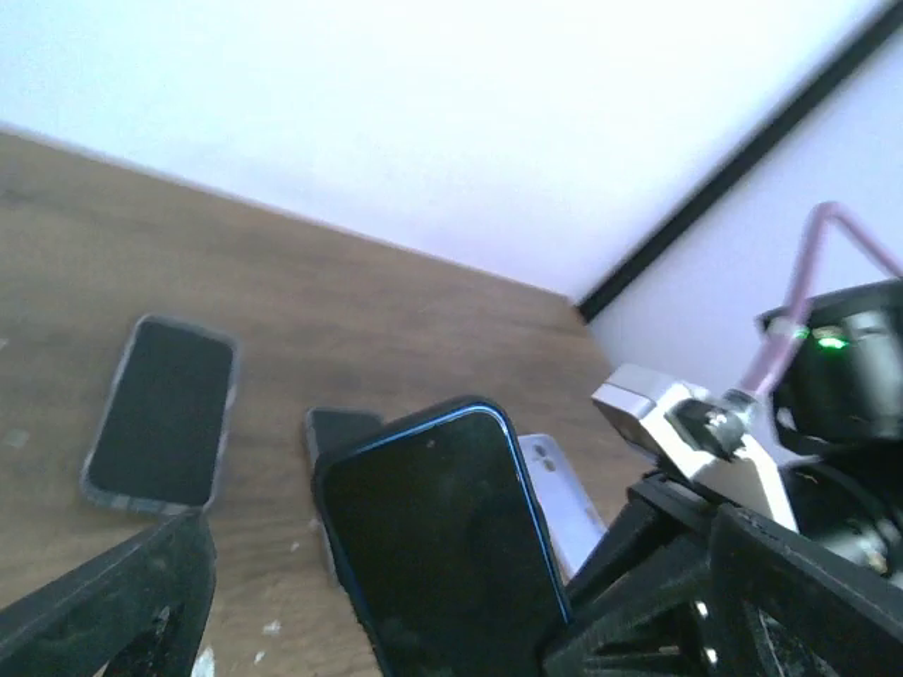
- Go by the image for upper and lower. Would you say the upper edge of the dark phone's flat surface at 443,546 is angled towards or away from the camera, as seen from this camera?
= Towards.
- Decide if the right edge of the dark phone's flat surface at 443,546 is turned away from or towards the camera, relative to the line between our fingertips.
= Away.
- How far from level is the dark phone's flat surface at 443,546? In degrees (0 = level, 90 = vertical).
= 57 deg.
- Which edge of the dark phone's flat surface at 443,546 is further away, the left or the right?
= Right.
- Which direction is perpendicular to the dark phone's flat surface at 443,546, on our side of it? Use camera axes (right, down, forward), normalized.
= x=0.20, y=0.13, z=-0.97
